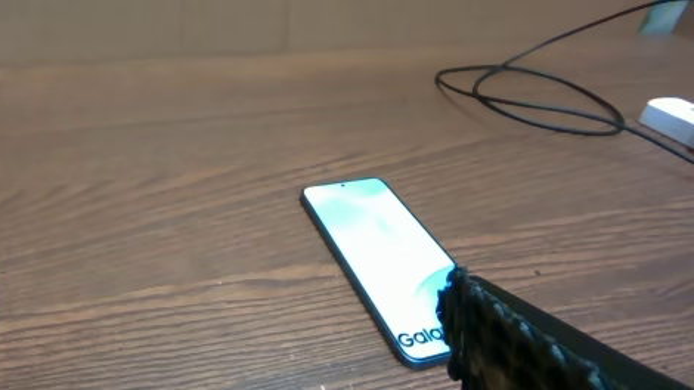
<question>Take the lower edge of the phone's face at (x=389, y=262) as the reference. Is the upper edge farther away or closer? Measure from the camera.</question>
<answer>farther away</answer>
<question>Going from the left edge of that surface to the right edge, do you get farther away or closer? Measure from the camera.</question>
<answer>farther away</answer>
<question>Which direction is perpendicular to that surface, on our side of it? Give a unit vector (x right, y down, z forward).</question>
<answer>x=0.18, y=-0.78, z=-0.60</answer>
